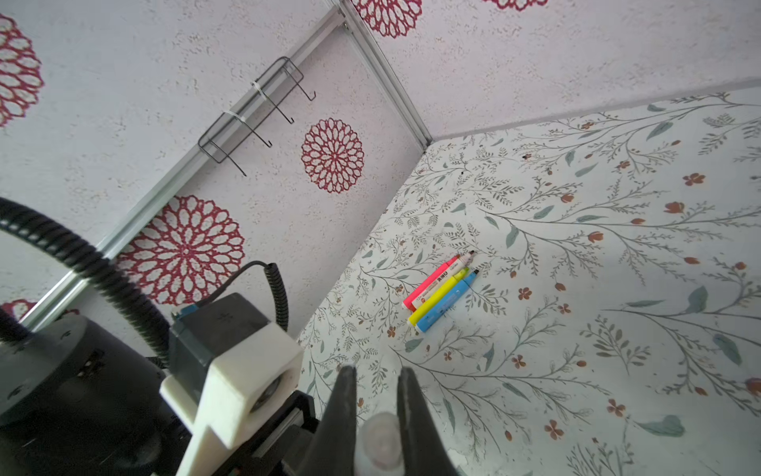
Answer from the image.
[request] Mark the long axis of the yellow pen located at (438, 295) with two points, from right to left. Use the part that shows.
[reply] (468, 267) and (409, 323)
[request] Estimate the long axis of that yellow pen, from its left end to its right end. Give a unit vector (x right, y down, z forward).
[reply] [0.75, -0.67, -0.03]
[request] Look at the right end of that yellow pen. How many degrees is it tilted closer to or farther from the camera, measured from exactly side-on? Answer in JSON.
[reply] {"direction": "none", "degrees": 0}
